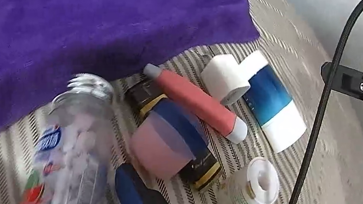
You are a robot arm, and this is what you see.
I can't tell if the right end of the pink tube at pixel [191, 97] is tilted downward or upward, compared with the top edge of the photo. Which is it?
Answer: Downward.
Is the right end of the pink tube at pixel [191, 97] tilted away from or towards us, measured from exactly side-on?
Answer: Away from us.
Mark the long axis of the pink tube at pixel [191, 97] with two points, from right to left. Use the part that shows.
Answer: [234, 130] and [146, 65]
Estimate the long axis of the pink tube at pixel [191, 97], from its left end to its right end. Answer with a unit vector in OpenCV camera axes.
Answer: x=0.82, y=0.55, z=0.15
